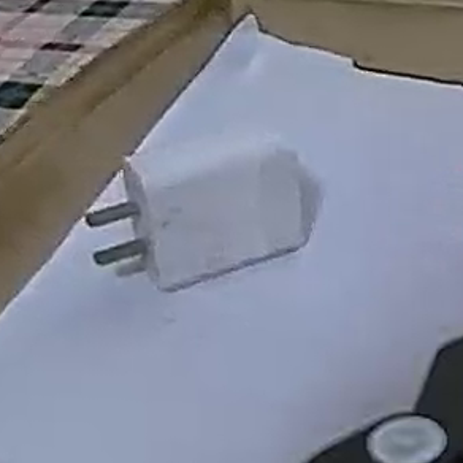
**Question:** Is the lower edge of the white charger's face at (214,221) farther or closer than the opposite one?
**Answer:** farther

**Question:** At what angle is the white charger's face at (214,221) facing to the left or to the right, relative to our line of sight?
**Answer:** 23° right

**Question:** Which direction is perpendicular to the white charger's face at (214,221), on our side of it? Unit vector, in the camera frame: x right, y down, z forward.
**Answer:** [0.37, 0.40, -0.83]

